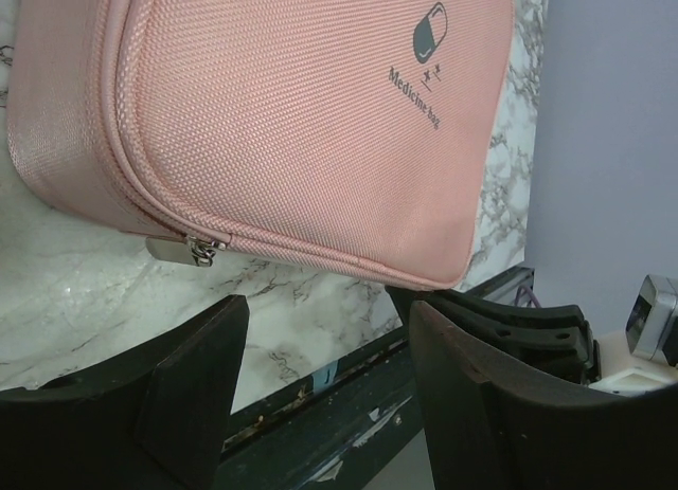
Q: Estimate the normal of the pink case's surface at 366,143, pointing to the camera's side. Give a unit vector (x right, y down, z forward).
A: (0.76, 0.14, -0.63)
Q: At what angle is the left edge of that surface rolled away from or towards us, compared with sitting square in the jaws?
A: towards by 50 degrees
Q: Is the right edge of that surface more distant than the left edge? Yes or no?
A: yes
